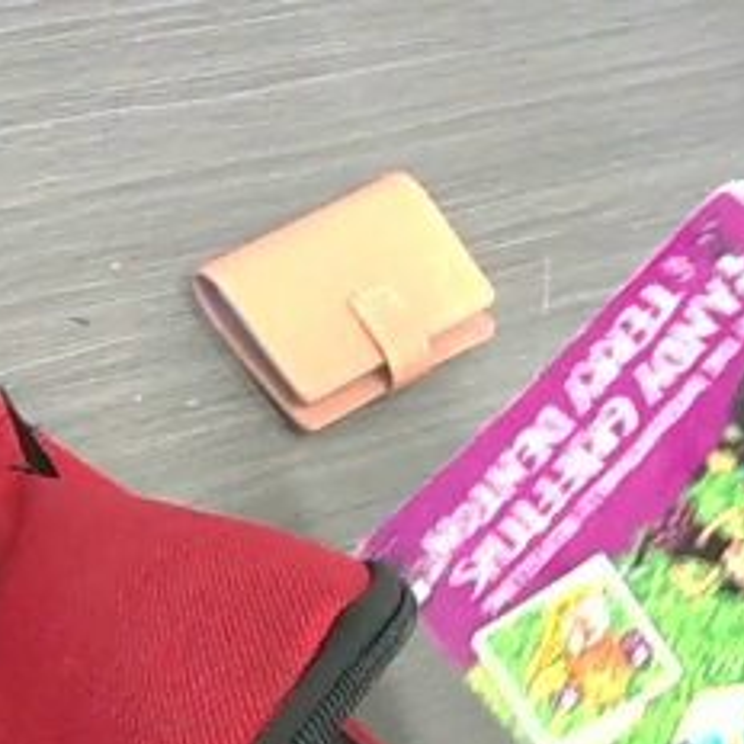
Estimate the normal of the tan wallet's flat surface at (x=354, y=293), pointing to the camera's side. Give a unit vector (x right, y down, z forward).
x=0.30, y=-0.52, z=-0.80

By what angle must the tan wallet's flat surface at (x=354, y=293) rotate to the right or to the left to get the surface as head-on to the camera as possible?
turn it 20 degrees left

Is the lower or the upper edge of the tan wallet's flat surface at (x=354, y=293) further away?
upper

